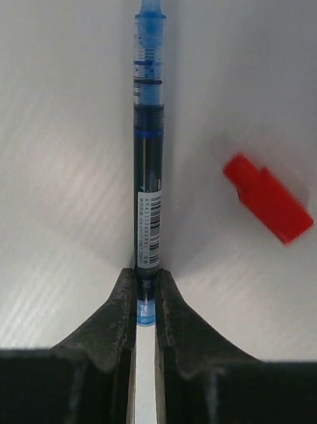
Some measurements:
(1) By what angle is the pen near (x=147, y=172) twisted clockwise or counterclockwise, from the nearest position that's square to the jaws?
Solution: CW by 1 deg
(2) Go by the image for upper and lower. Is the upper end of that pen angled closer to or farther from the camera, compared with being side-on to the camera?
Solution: closer
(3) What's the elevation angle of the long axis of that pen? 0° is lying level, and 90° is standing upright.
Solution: 2 deg
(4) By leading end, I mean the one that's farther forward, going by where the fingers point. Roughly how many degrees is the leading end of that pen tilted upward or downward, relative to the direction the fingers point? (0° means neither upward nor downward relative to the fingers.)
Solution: up by 64 deg
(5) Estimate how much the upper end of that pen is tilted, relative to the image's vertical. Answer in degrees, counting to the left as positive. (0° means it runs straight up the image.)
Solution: -1
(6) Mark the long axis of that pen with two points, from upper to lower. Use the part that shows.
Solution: (x=149, y=0) and (x=145, y=325)
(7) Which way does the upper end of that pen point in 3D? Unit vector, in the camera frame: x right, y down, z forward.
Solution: (0.02, -0.93, -0.37)
